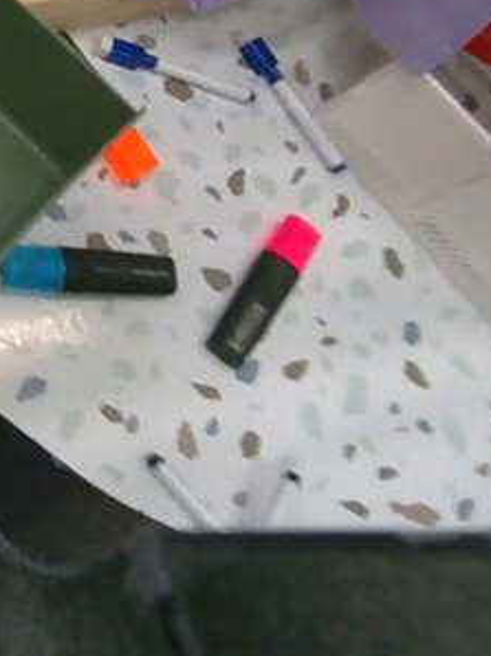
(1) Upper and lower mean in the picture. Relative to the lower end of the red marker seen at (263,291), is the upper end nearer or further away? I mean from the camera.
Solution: further away
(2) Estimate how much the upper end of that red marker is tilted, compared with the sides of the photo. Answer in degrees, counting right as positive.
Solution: 32
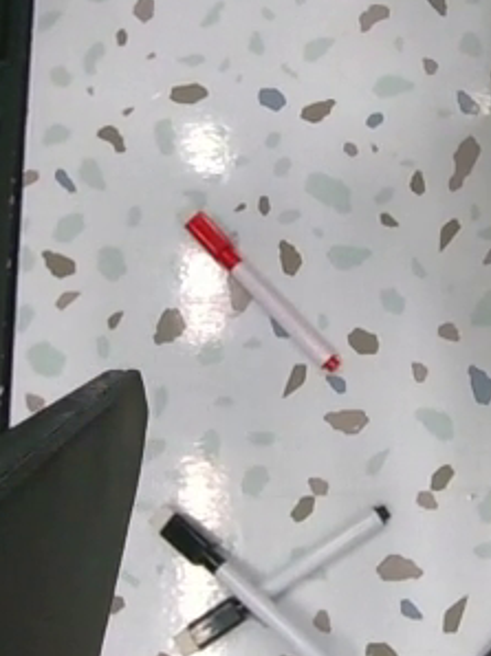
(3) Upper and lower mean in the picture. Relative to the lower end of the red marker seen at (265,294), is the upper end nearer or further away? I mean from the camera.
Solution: further away
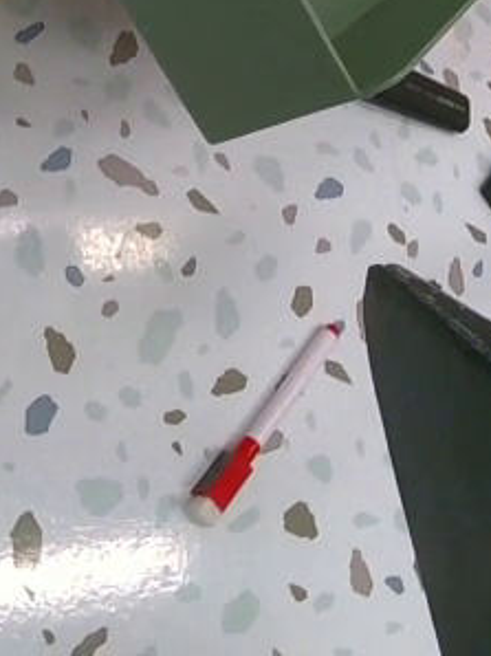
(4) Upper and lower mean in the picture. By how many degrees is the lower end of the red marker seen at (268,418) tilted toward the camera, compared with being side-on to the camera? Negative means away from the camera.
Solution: 28
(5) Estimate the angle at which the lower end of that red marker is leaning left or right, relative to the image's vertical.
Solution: left by 36 deg
